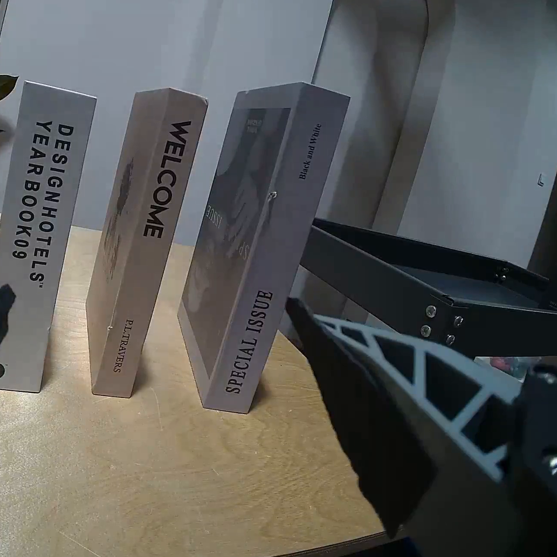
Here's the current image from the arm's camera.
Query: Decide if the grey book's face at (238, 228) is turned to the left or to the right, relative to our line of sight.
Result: left
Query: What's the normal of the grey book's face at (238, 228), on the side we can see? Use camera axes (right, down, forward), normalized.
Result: (-0.89, -0.17, -0.43)
